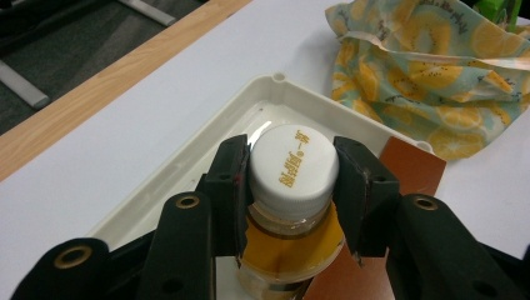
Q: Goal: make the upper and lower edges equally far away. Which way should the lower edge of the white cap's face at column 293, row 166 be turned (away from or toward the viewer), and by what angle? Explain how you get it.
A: Normal (right, down, forward): x=0.04, y=-0.57, z=-0.82
Result: Turn it away from the viewer by 31°
